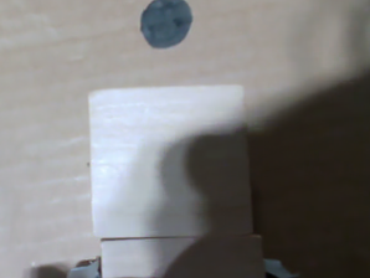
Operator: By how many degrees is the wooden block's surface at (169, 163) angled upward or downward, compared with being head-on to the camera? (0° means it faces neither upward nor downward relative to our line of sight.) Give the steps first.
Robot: Normal (right, down, forward): x=0.10, y=-0.14, z=-0.99
Result: 6 degrees up
